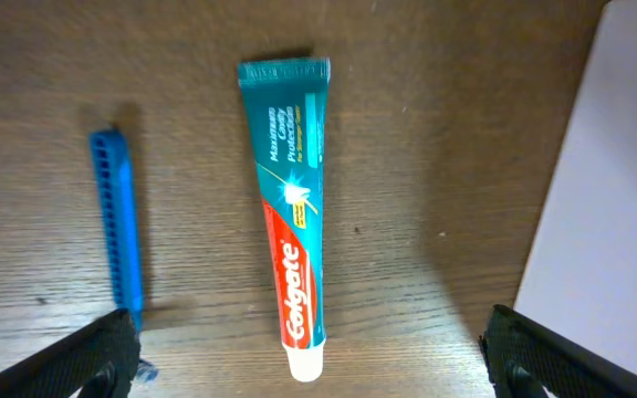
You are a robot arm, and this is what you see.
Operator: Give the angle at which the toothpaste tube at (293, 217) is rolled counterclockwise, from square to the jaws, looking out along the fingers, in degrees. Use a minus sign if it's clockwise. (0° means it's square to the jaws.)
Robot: 5
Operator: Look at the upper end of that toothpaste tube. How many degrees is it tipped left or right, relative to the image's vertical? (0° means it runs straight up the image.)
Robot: left by 6 deg
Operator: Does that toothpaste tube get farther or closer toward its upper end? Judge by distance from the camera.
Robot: closer
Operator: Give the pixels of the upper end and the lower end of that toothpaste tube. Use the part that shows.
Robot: (277, 60) and (309, 381)
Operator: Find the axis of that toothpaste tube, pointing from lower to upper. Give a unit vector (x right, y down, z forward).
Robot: [-0.08, -0.96, -0.26]
